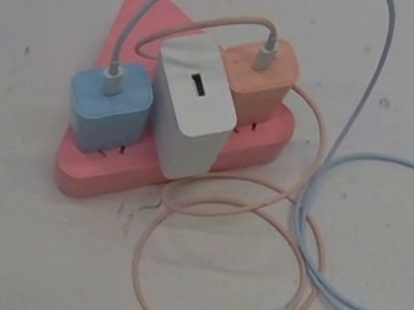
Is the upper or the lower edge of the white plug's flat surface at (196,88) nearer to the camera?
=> the lower edge
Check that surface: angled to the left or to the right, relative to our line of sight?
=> to the right
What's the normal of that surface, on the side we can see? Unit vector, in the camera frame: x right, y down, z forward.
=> (0.22, -0.44, -0.87)
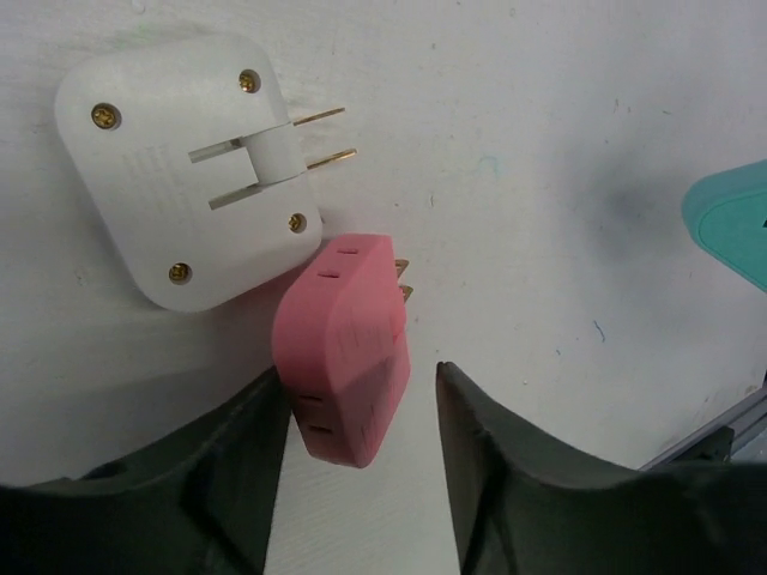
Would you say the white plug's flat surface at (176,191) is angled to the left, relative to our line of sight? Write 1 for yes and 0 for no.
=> 0
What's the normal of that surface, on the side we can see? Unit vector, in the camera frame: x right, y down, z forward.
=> (0.60, 0.18, -0.78)
